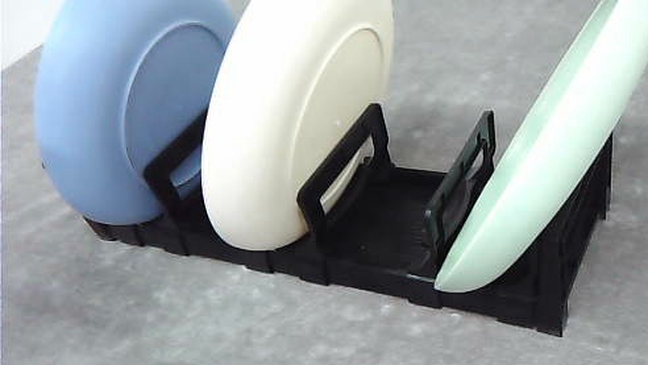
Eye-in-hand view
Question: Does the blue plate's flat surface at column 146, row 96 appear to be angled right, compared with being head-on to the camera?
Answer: yep

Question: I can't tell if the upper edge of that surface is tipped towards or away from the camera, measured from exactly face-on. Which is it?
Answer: towards

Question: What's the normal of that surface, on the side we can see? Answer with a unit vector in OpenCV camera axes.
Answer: x=0.85, y=0.34, z=-0.40

